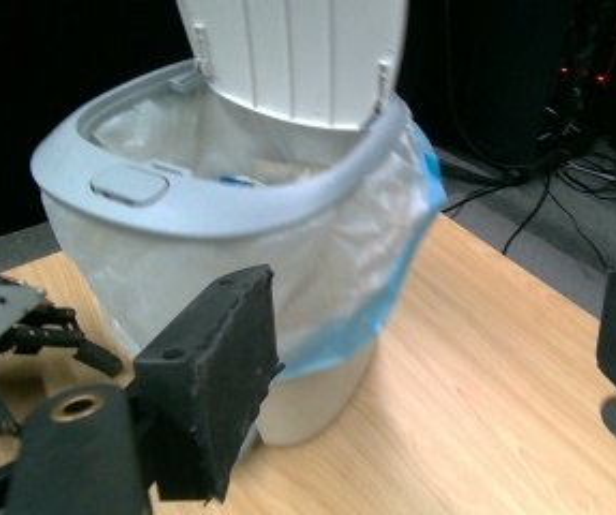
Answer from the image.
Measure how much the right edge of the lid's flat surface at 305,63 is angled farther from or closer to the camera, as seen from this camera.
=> 33° closer to the camera.
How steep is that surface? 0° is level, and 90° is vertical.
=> 88°.
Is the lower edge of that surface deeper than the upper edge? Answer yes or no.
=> Yes.
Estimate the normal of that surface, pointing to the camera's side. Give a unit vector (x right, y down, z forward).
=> [-0.51, 0.59, -0.63]
